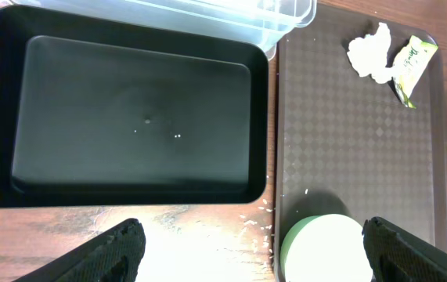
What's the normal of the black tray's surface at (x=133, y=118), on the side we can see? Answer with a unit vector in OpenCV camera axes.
x=0.19, y=-0.08, z=-0.98

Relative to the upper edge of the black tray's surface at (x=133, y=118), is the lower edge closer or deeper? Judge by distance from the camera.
Closer

